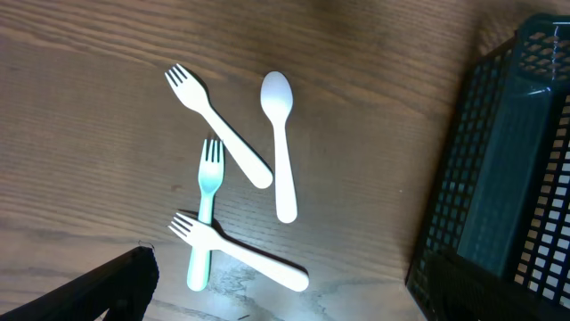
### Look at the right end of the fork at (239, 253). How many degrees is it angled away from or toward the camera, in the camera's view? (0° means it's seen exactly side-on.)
away from the camera by 6°

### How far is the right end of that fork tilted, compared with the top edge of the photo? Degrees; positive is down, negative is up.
25

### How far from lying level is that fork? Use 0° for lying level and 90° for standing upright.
4°

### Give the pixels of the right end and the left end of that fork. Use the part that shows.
(308, 285) and (171, 221)

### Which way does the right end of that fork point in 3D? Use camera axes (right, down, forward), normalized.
[0.89, 0.45, 0.10]

